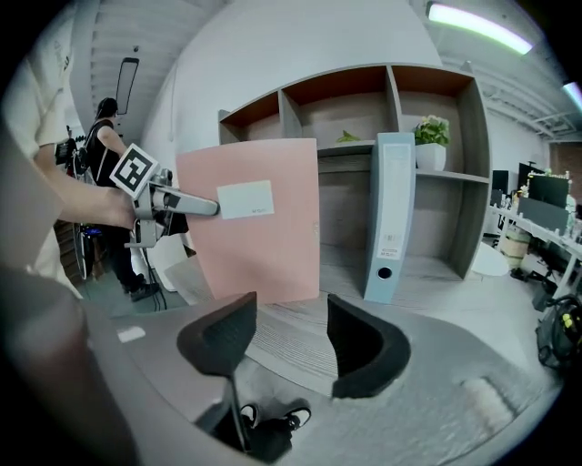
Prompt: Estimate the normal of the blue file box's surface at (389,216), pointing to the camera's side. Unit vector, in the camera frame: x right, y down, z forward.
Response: [-0.49, 0.34, -0.80]

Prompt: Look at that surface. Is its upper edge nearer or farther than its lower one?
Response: Nearer.

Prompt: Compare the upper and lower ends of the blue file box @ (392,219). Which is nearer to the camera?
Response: The upper end.

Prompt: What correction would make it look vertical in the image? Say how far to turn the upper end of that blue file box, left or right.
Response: Turn it 8 degrees left.

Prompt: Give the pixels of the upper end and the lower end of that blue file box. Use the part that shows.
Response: (395,132) and (372,301)

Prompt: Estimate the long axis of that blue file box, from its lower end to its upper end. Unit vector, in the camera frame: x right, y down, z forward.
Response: [-0.07, -0.93, -0.35]

